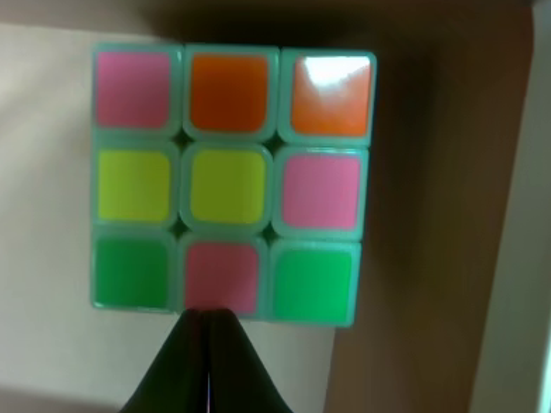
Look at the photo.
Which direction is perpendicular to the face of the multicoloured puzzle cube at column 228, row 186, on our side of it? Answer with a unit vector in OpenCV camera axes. x=0.10, y=0.21, z=-0.97
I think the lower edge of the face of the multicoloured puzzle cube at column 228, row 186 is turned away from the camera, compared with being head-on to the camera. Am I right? yep
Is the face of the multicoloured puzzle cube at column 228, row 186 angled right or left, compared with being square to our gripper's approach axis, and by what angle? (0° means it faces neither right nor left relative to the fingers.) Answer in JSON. {"direction": "left", "degrees": 3}
